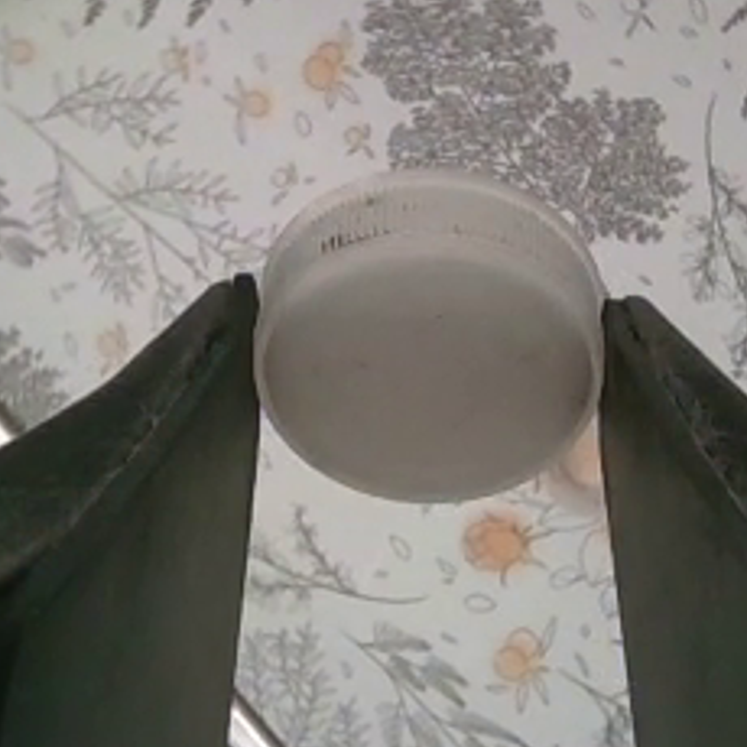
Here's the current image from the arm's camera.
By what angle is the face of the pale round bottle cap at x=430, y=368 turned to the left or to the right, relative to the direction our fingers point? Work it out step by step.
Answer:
Normal (right, down, forward): [-0.06, 0.62, -0.78]
Fingers: [0.04, -0.86, 0.51]
Result: left by 1°
